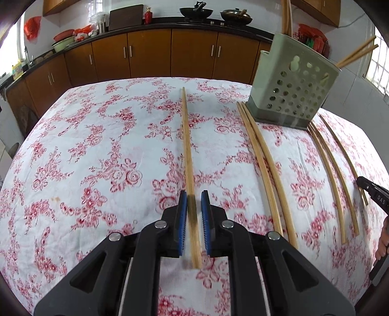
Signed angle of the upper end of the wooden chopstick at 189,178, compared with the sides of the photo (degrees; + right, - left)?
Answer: -4
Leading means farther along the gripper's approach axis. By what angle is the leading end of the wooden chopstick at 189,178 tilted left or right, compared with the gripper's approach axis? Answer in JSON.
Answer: {"direction": "left", "degrees": 6}
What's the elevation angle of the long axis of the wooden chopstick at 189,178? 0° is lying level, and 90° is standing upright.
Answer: 0°
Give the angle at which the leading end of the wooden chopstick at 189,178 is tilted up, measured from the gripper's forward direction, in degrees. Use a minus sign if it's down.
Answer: 37
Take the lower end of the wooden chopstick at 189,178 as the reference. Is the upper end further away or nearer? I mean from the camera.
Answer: further away
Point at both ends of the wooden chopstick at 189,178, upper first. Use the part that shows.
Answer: 183,87 and 197,268
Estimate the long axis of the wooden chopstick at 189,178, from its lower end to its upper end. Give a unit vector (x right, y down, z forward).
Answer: (-0.08, -0.79, 0.61)
